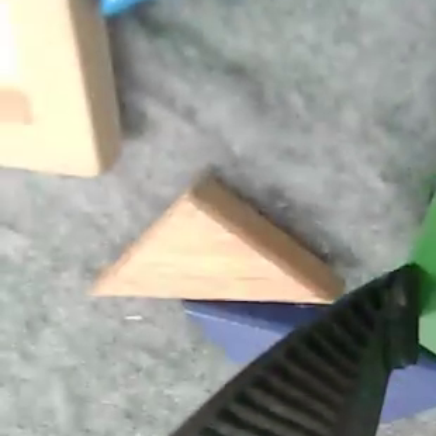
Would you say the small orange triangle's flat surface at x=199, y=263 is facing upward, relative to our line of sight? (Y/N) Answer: N
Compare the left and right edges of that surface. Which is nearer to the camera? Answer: right
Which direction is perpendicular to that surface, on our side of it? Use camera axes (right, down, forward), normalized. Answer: [-0.33, 0.57, -0.75]
